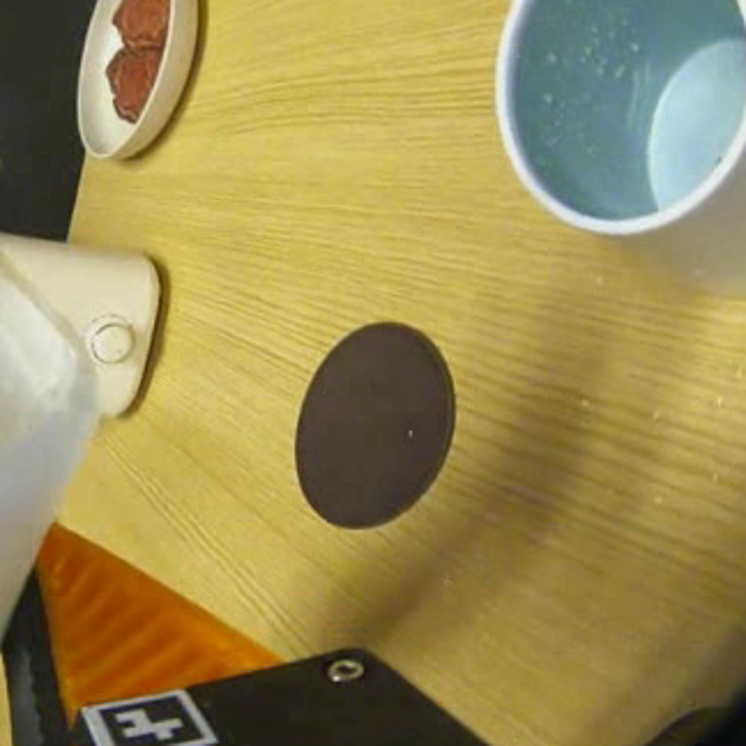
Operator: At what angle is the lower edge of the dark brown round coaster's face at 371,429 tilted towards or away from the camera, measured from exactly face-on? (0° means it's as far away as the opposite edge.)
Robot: Towards by 4°
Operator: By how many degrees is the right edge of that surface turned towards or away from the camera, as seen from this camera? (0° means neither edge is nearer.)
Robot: Towards by 41°
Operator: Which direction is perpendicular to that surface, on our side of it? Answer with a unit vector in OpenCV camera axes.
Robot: x=-0.66, y=-0.09, z=-0.74
